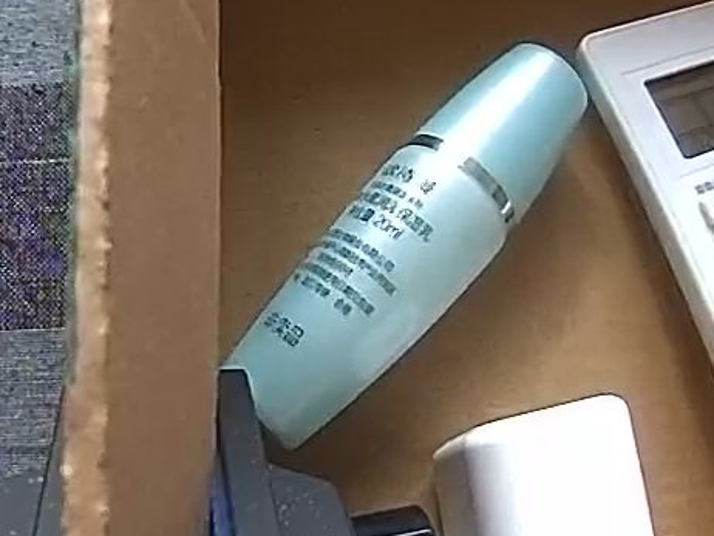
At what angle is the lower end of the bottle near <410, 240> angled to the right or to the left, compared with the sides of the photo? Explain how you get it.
Ends: lower <253, 419>; upper <558, 55>
Result: 40 degrees left
